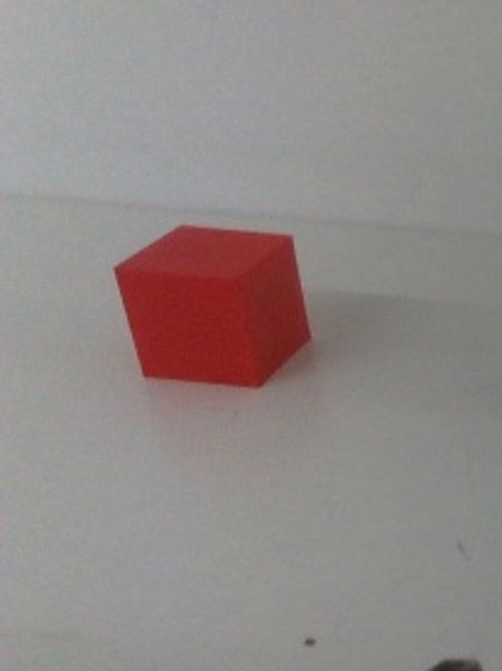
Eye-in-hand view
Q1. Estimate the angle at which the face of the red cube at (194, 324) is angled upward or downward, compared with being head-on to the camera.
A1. downward by 26 deg

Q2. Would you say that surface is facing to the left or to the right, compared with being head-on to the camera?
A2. to the left

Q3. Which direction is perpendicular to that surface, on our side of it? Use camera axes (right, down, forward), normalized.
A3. (-0.45, 0.39, -0.80)

